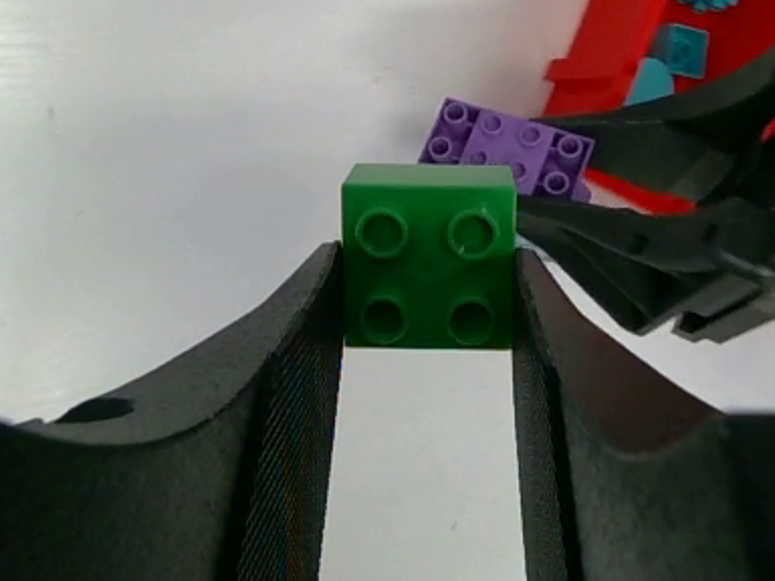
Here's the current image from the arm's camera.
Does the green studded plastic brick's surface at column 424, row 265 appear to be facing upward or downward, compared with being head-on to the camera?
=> Down
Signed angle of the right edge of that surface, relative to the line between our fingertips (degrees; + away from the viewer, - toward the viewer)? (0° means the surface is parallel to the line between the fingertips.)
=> -1
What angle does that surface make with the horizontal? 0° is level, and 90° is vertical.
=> 31°
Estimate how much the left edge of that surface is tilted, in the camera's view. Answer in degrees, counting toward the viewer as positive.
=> -5
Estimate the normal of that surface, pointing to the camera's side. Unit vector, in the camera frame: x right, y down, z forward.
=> [-0.12, 0.31, -0.94]
